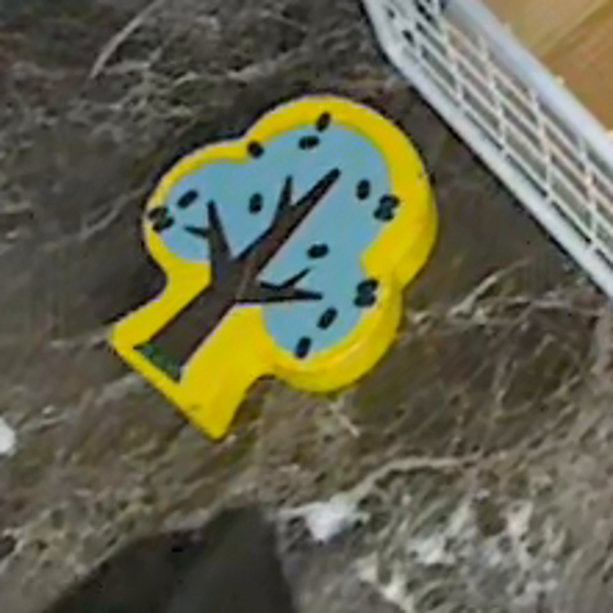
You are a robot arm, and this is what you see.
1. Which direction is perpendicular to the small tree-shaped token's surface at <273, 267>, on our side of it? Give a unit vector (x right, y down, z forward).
[-0.22, -0.29, -0.93]
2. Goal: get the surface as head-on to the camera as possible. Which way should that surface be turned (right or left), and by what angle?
turn it right by 14 degrees
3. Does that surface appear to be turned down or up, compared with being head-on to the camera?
up
